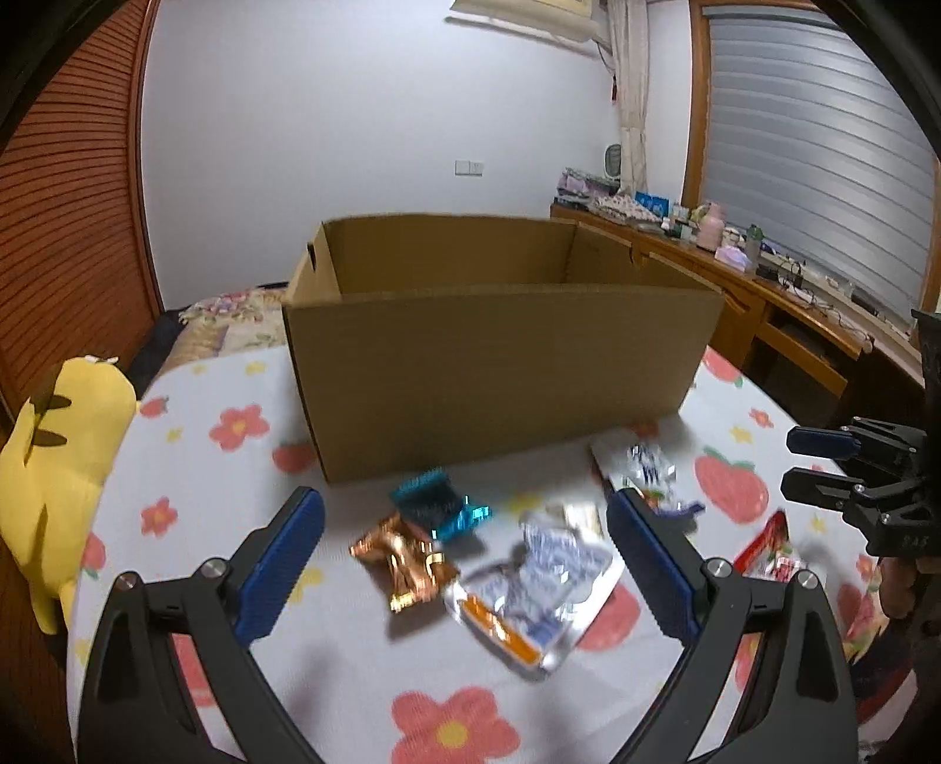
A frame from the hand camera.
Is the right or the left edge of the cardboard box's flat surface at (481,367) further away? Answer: the right edge
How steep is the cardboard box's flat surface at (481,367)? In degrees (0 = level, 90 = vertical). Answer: 87 degrees
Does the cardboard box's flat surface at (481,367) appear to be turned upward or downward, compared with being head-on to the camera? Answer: downward
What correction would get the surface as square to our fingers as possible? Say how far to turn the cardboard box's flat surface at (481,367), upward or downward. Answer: turn it upward by 24 degrees
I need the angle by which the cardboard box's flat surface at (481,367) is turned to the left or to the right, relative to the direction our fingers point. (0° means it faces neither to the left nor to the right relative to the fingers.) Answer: to the right by 19 degrees
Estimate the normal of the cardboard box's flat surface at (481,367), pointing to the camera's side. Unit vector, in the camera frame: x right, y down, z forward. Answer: x=0.31, y=0.60, z=-0.74
